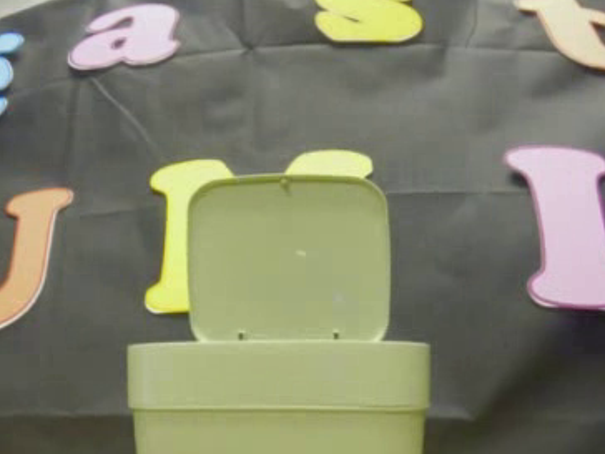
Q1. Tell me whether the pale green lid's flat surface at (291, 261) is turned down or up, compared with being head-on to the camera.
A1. up

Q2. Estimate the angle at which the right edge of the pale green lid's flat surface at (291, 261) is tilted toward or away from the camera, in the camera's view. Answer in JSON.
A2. {"direction": "toward", "degrees": 3}

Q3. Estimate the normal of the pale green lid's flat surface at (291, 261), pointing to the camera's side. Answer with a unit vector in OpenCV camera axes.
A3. x=-0.04, y=-0.24, z=-0.97

